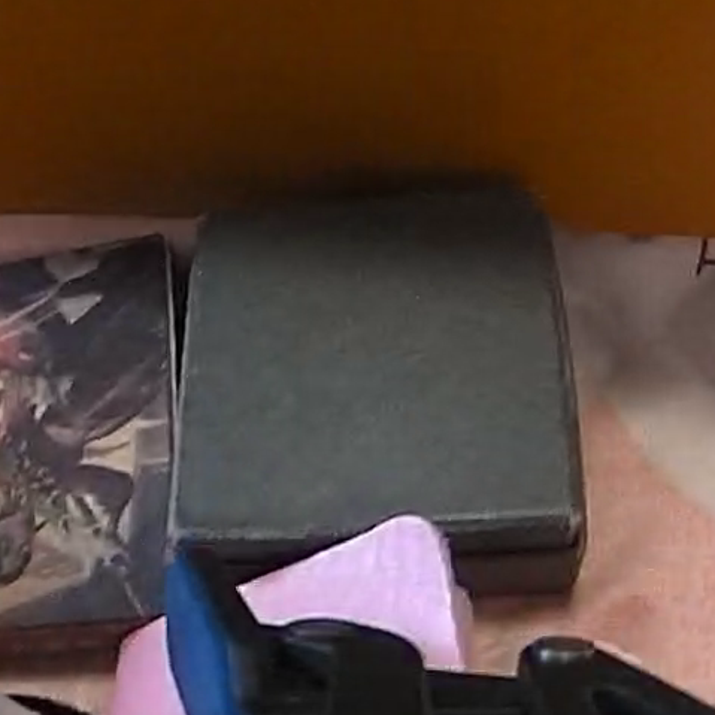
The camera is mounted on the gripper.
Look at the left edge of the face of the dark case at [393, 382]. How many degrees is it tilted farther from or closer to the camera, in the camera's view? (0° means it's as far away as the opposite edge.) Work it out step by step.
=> Normal (right, down, forward): x=-0.07, y=-0.50, z=-0.86
Result: Farther by 3 degrees
